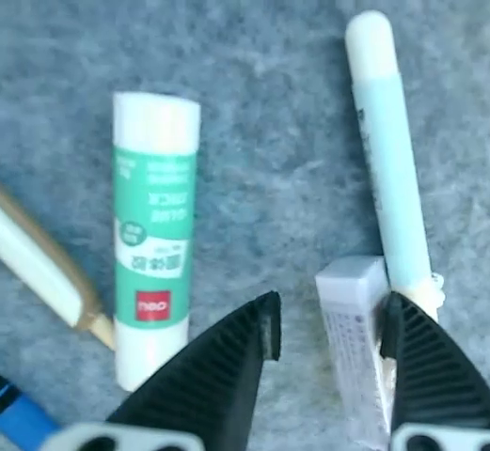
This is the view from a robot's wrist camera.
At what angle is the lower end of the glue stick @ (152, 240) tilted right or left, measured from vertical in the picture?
0°.

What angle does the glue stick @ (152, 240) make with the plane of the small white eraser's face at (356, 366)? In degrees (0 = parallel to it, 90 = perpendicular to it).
9°.

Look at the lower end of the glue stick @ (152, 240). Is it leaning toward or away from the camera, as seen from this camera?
Away.

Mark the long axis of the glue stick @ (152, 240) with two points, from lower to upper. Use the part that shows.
(152, 389) and (151, 93)

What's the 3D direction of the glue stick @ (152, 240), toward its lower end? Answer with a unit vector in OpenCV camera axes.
[-0.06, 0.95, 0.32]

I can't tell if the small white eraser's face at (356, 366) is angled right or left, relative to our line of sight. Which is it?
Left.

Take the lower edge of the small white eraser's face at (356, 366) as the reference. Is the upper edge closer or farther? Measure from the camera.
Closer.

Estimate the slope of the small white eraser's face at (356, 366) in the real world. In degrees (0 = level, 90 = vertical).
30°.

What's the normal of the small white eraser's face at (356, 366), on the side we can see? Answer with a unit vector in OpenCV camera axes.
[-0.62, 0.36, -0.70]

